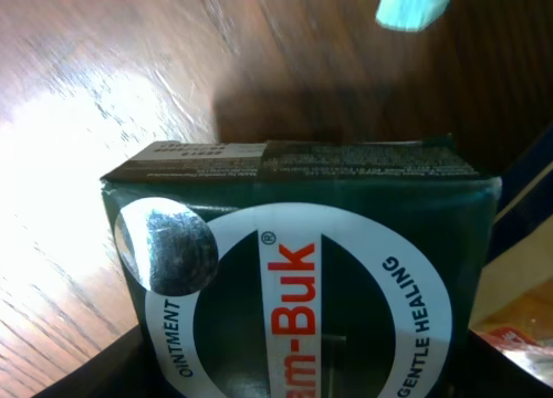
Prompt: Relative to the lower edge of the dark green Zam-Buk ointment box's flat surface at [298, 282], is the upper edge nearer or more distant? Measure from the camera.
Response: nearer

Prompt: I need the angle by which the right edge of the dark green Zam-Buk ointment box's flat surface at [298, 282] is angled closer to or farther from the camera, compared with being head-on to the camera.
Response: 4° closer to the camera

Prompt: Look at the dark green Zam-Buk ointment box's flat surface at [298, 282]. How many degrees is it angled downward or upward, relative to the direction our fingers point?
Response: 5° upward

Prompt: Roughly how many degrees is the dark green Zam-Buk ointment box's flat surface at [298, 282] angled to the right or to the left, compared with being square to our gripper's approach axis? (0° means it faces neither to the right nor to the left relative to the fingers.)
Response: 3° to the left

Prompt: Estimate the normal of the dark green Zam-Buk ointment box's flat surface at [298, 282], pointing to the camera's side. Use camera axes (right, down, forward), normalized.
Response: x=-0.11, y=0.35, z=-0.93

